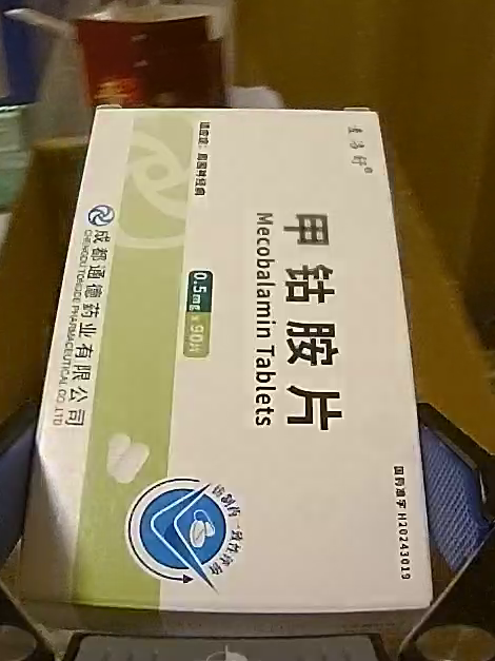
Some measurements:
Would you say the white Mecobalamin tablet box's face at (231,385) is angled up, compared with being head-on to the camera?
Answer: yes
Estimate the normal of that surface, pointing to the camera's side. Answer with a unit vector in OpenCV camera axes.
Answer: [0.02, -0.53, -0.85]
